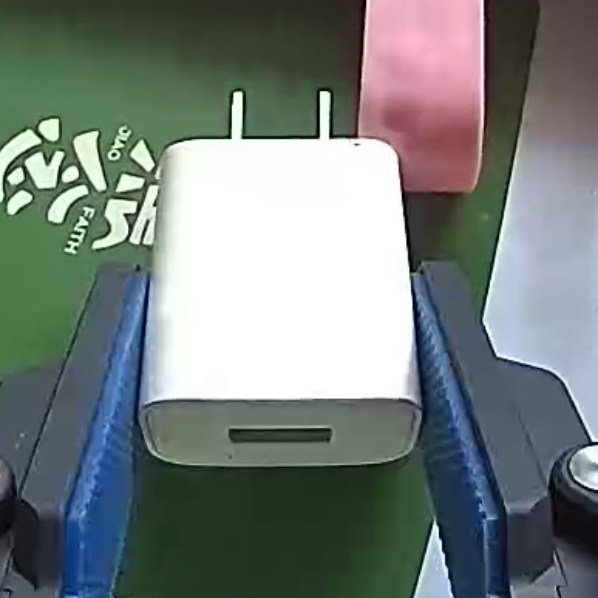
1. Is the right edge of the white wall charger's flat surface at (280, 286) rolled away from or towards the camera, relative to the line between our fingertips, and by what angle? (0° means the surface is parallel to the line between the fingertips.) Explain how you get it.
Normal (right, down, forward): x=0.02, y=-0.48, z=-0.88
Line between the fingertips: x=1.00, y=0.00, z=0.04
Result: 1 degree towards the camera
